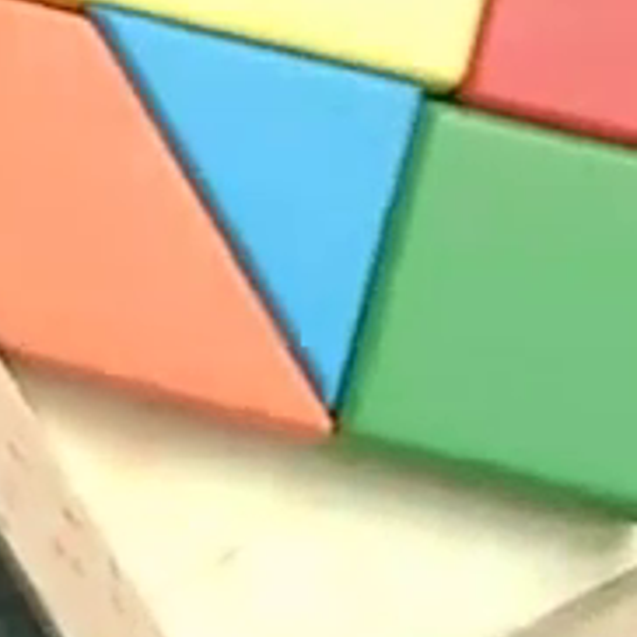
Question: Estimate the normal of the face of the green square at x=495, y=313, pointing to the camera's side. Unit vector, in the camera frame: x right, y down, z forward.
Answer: [0.36, -0.09, -0.93]

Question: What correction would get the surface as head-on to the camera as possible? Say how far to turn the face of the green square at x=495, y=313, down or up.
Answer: Turn it 6° down.

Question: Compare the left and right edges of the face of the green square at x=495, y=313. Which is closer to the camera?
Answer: Left.

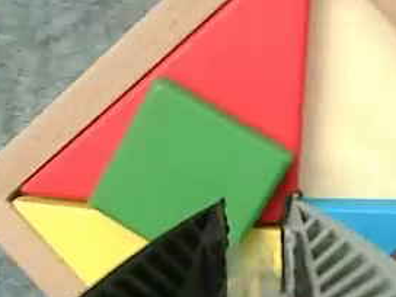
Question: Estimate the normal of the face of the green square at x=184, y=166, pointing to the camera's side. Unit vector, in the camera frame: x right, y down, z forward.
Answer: [-0.21, 0.18, -0.96]

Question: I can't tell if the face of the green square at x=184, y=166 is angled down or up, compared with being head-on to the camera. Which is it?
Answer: Down.

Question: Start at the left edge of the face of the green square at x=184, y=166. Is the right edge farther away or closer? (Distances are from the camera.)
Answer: Closer.

